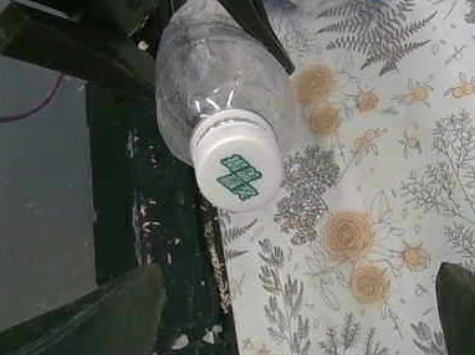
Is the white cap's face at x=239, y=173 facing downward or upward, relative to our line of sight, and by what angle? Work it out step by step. Normal (right, down, forward): (0.07, 0.45, -0.89)
Result: Downward by 26°
